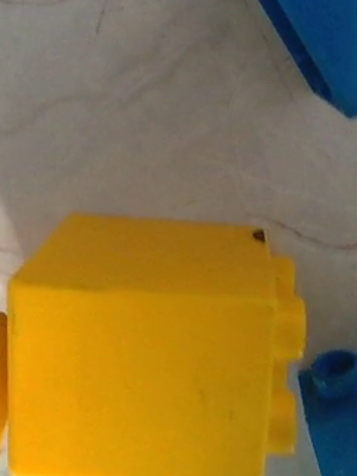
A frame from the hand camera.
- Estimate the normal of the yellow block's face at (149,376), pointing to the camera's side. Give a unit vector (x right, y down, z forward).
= [-0.07, 0.31, -0.95]
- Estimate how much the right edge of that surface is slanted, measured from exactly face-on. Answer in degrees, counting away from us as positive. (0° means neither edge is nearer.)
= -7
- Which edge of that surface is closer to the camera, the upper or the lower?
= The upper edge.
